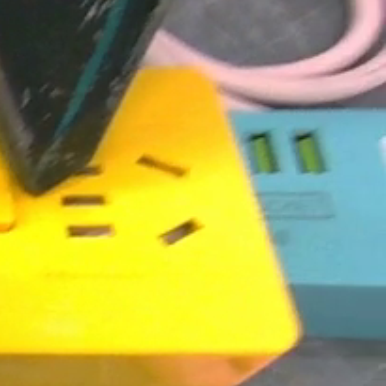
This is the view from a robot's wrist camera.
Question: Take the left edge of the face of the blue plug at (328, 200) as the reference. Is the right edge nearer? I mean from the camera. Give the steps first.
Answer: Normal (right, down, forward): (0.34, -0.51, -0.79)
Result: nope

